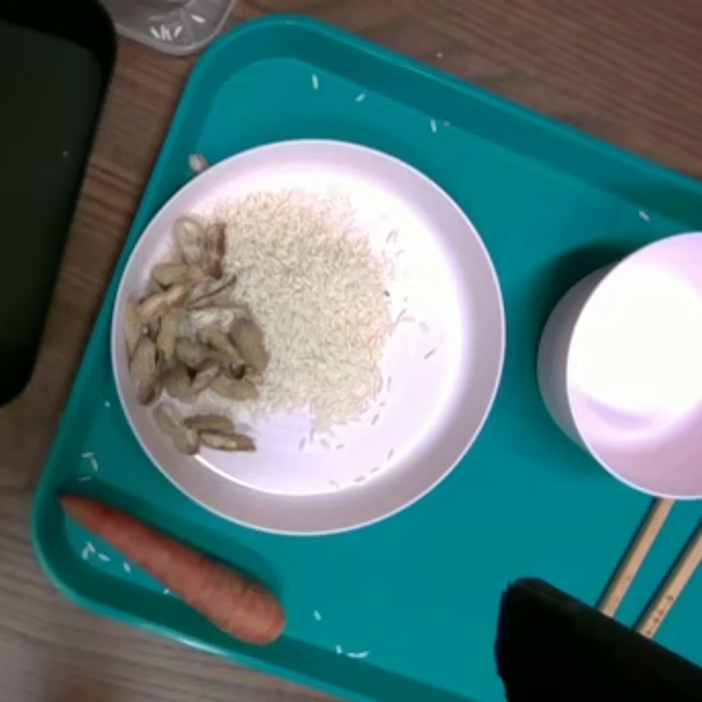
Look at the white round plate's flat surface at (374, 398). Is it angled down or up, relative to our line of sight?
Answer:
down
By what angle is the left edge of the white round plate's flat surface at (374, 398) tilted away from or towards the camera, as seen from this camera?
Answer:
towards the camera by 18°
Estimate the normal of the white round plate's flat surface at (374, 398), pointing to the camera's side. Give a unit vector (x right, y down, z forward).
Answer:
(0.28, 0.09, -0.96)
